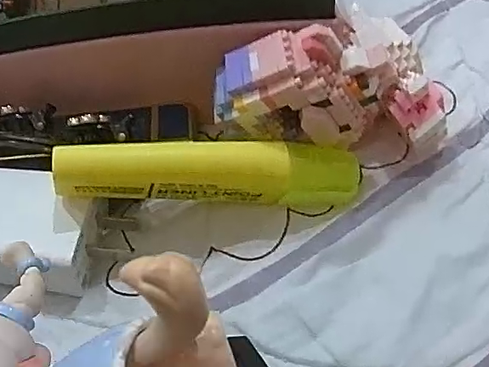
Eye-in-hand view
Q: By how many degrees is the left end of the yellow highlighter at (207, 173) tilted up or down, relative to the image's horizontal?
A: Up by 2 degrees
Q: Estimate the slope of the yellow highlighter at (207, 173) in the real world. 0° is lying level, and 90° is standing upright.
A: 14 degrees
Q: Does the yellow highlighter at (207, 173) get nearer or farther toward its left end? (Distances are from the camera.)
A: Nearer
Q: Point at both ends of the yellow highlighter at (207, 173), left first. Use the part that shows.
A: (50, 170) and (362, 179)
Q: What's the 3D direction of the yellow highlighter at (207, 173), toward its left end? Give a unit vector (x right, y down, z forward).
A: x=-0.96, y=-0.02, z=-0.26
